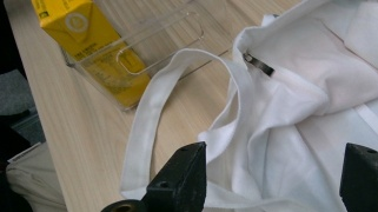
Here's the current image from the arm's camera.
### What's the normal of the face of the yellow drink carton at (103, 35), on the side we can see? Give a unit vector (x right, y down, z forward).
(0.46, 0.61, -0.64)

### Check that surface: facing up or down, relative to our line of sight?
Down

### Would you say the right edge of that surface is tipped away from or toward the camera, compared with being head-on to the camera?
Away

